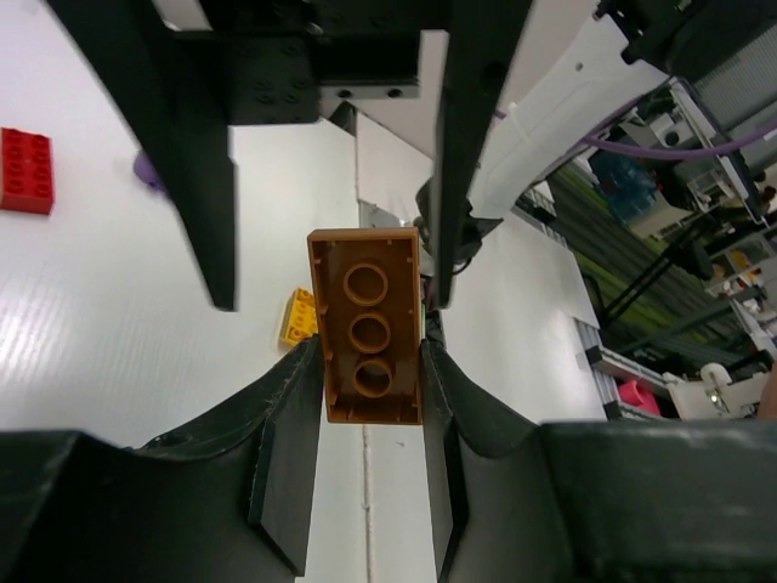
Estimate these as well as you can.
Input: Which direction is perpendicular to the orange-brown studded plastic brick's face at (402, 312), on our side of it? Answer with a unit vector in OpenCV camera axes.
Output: x=-0.12, y=0.36, z=-0.92
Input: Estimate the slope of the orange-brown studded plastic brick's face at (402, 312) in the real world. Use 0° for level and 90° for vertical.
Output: 72°
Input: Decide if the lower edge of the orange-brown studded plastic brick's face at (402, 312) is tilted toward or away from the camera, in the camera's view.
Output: away
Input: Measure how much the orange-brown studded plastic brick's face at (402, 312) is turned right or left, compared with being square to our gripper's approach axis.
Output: left by 8°
